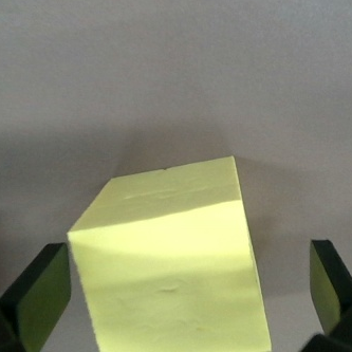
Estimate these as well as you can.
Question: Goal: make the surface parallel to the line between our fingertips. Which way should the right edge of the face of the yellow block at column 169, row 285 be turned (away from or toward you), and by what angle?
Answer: turn it 4 degrees away from me

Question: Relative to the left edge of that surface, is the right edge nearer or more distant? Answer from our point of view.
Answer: nearer

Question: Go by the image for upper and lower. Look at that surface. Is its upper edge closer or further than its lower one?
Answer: closer

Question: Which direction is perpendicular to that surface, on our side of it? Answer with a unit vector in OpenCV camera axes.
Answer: (-0.15, 0.25, -0.95)

